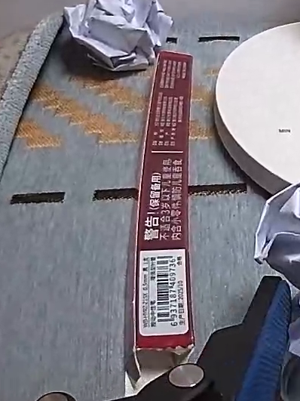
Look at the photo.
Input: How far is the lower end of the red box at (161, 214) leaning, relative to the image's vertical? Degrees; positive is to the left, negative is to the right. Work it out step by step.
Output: Ends: lower (166, 378); upper (173, 51)
Result: 1
